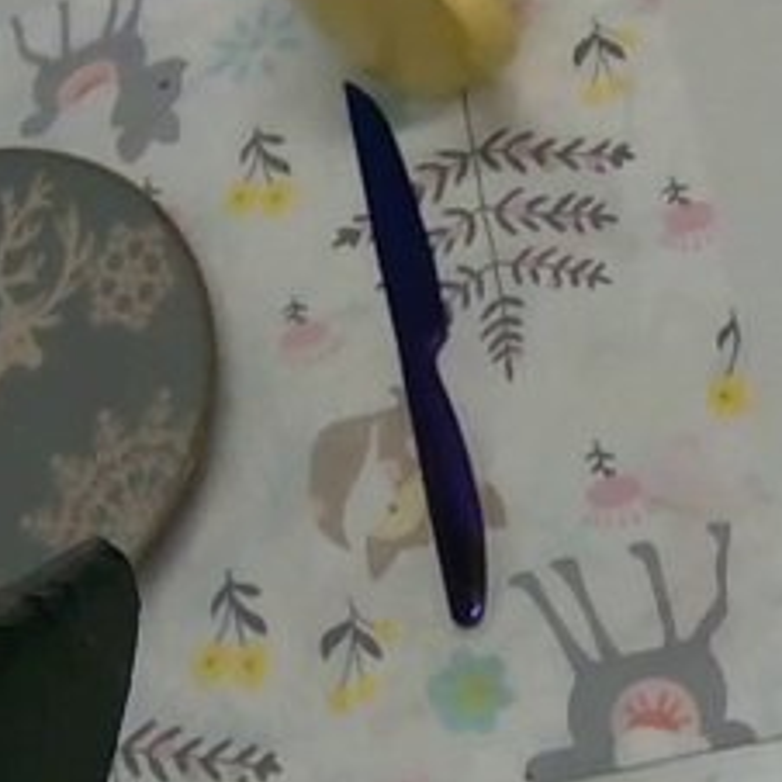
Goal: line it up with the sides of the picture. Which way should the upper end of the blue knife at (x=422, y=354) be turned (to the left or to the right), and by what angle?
Turn it 11° right
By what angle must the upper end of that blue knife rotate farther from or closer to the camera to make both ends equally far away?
Turn it 26° closer to the camera
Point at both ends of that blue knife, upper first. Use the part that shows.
(x=368, y=81) and (x=477, y=626)
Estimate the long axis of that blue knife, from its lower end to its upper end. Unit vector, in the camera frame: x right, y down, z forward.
[-0.17, -0.90, 0.41]
